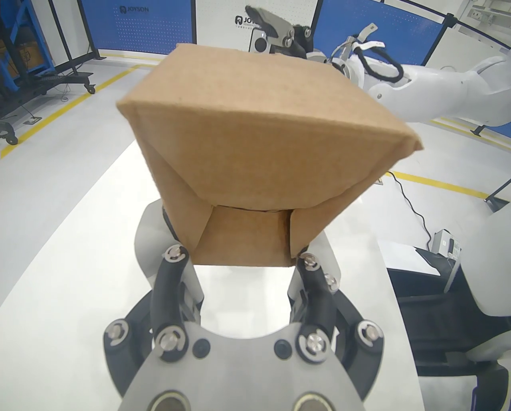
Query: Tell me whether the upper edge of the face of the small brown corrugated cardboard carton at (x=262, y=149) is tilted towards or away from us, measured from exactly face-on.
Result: Towards
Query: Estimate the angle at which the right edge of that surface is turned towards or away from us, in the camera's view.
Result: Away by 4 deg
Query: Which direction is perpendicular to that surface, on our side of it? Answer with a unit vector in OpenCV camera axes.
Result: [0.03, 0.80, -0.60]
